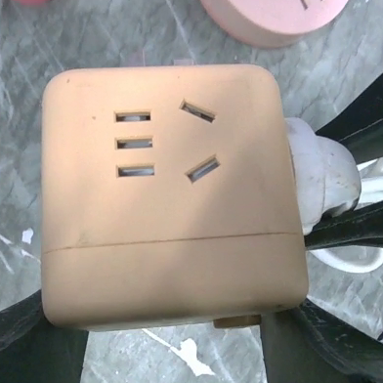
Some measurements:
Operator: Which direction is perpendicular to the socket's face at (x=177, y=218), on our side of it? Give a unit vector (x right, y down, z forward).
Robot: (0.09, -0.31, -0.95)
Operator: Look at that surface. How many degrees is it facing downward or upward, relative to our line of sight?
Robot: Up by 15 degrees
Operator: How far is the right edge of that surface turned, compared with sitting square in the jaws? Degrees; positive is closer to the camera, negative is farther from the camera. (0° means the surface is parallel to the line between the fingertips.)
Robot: -6
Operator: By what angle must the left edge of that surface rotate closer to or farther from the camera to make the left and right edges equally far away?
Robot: Turn it farther from the camera by 3 degrees
